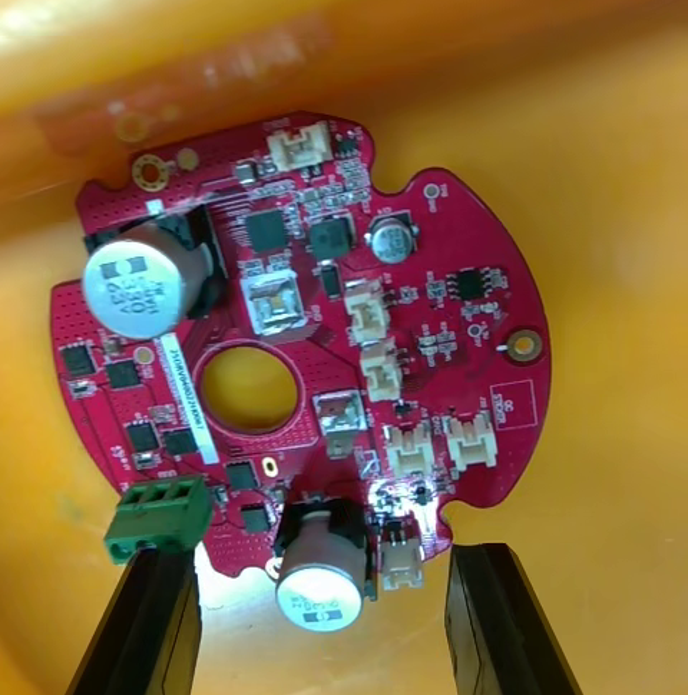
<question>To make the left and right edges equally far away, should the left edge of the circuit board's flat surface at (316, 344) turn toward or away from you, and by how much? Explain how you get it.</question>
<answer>Normal (right, down, forward): [-0.07, 0.41, -0.91]
Result: Turn it toward me by 7 degrees.</answer>
